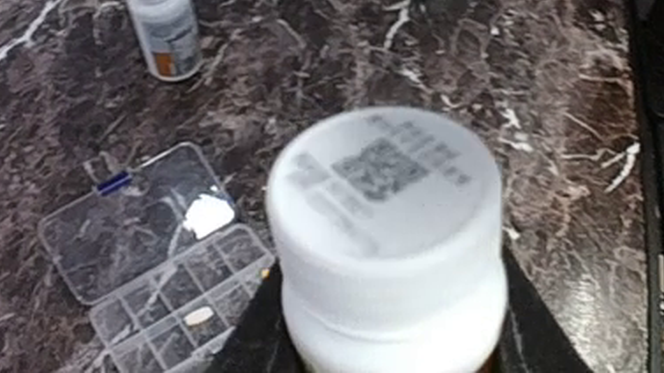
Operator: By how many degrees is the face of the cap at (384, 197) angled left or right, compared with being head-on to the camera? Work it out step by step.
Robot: Normal (right, down, forward): (-0.05, -0.69, -0.72)
Result: 0°
